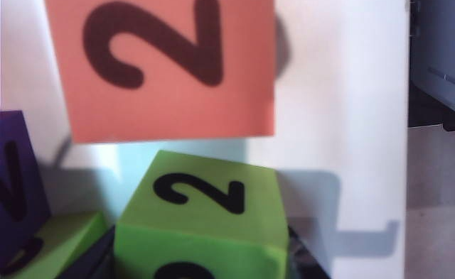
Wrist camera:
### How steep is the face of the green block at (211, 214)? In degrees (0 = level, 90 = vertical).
88°

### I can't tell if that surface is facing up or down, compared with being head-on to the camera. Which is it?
Up

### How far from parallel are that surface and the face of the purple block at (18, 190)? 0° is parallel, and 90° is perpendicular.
75°

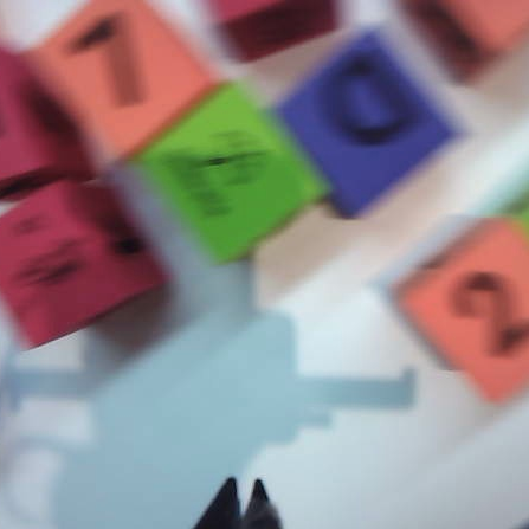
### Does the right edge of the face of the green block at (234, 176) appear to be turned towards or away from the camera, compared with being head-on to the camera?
Towards

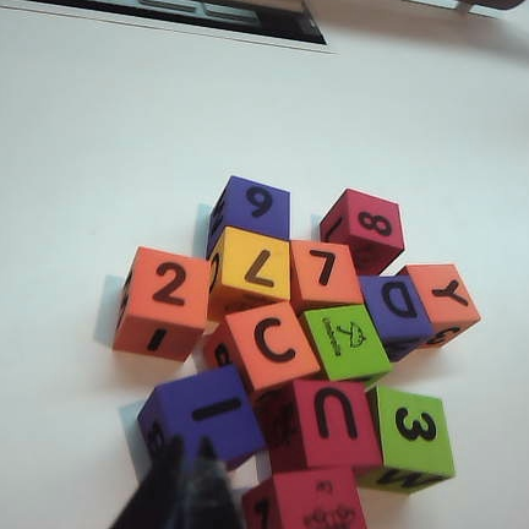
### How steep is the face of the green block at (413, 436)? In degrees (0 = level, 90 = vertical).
1°

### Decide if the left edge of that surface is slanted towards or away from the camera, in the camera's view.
Towards

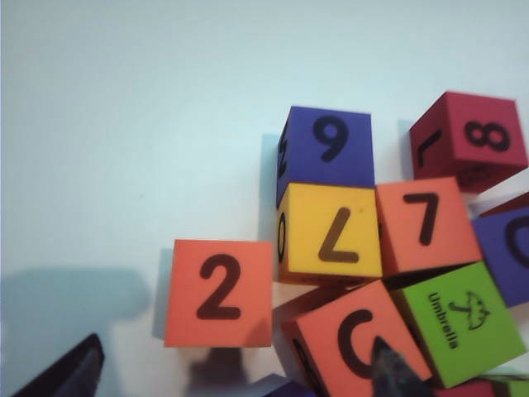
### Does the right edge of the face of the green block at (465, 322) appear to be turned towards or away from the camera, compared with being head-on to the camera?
Away

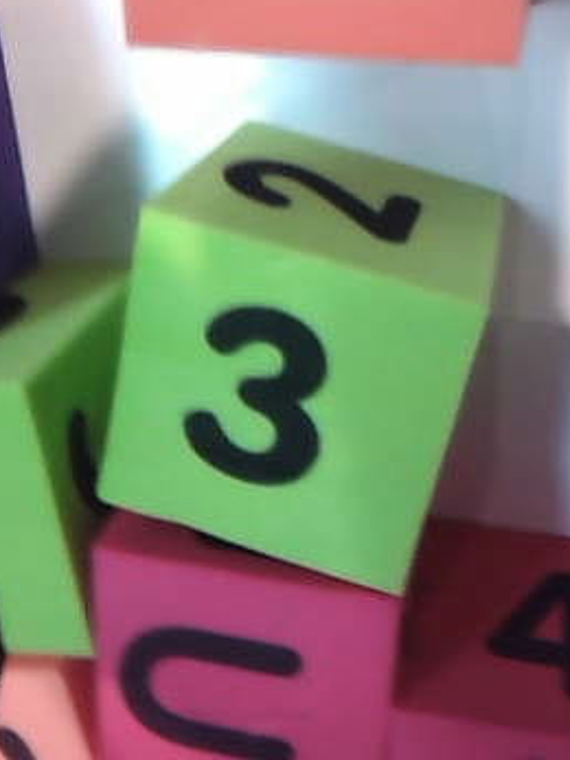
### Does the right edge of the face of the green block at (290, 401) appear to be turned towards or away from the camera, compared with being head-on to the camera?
Towards

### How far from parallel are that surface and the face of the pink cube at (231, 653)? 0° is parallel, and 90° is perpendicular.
0°

